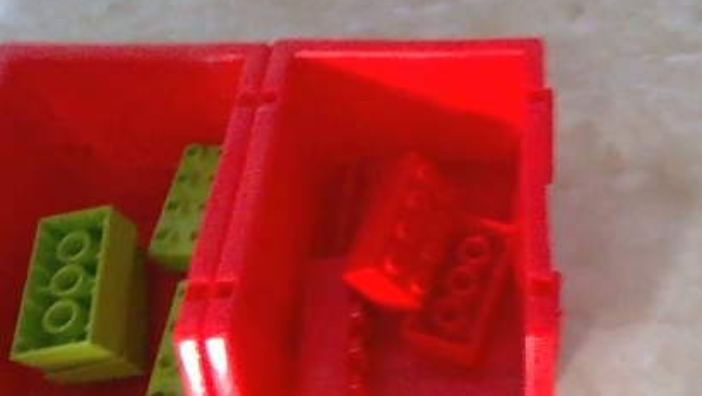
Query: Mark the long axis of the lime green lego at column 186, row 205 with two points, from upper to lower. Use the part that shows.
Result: column 207, row 142 and column 164, row 268
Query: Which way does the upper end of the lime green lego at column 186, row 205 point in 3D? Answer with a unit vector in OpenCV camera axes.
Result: x=0.18, y=-0.84, z=0.52
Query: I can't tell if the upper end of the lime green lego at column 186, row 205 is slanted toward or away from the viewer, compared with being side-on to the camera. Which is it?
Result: away
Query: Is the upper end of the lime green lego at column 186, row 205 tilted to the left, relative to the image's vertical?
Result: no
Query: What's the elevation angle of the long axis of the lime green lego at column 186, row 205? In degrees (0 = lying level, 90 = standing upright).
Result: 0 degrees
